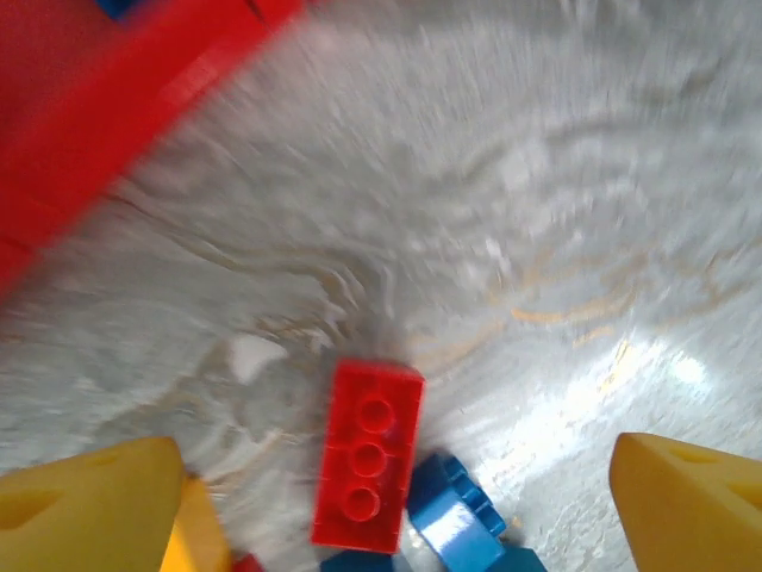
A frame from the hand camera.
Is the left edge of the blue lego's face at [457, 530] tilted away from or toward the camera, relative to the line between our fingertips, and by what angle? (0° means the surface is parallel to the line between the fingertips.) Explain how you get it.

Normal (right, down, forward): [0.05, 0.02, -1.00]
Line between the fingertips: [1.00, 0.00, -0.03]
Result: Toward by 5°.

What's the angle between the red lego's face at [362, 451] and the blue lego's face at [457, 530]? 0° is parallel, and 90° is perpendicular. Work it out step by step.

Normal (right, down, forward): [0.11, 0.00, -0.99]
Other normal: [0.05, 0.02, -1.00]
Result: 3°.

